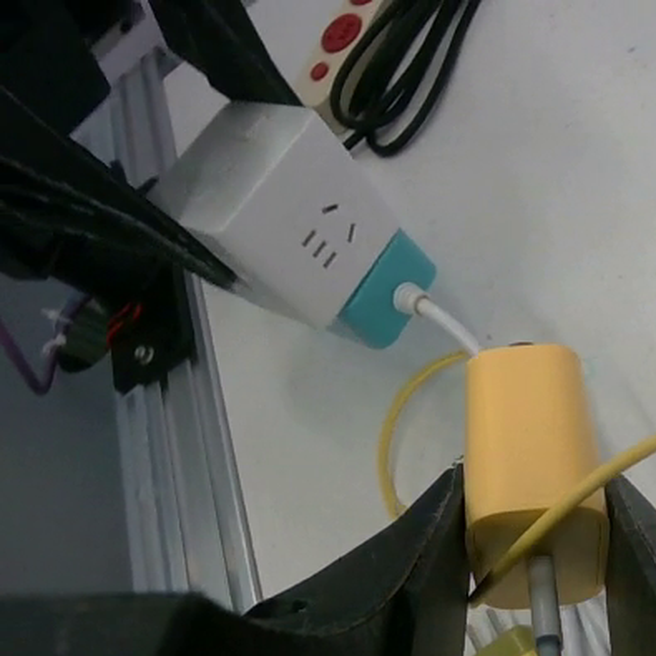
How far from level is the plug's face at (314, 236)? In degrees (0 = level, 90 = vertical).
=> 83 degrees
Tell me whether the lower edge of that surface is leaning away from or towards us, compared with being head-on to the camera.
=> Away
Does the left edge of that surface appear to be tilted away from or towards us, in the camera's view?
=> Towards
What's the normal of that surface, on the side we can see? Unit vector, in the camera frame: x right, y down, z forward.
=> x=0.52, y=0.22, z=-0.83
